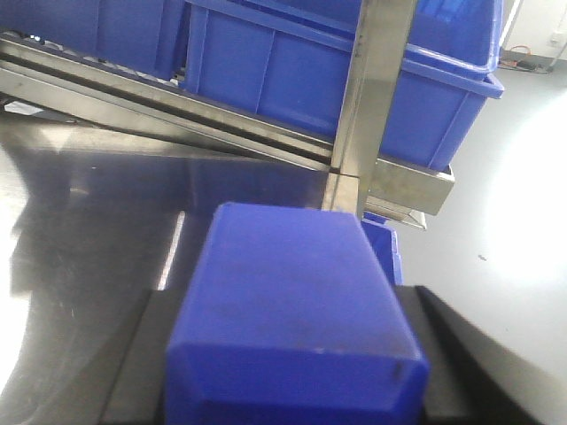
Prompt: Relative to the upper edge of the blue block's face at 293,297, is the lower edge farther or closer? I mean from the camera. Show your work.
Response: Normal (right, down, forward): [0.04, -0.90, -0.43]
Result: closer

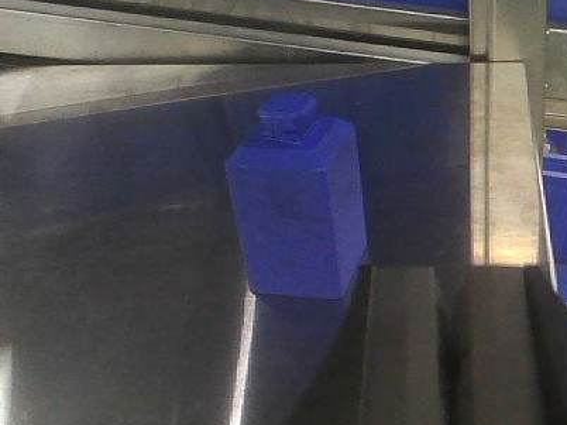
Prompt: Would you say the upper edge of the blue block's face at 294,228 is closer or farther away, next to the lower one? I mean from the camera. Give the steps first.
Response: Normal (right, down, forward): [-0.33, 0.54, -0.77]
Result: closer

